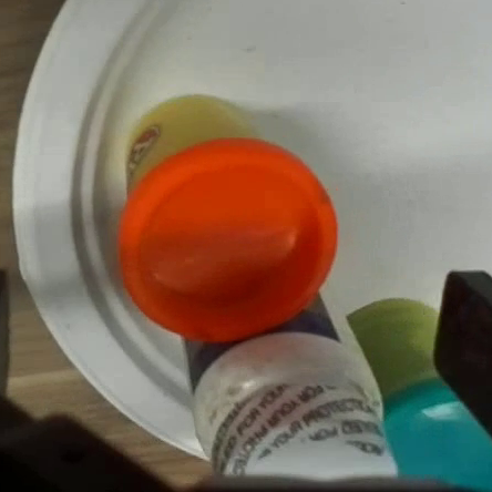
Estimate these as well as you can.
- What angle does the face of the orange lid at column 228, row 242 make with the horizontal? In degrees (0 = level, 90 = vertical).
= 2°
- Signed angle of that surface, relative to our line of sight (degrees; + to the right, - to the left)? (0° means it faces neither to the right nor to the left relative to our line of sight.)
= 7
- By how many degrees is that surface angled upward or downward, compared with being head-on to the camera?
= 32° down
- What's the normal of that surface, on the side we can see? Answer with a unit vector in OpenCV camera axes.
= [0.12, 0.53, -0.84]
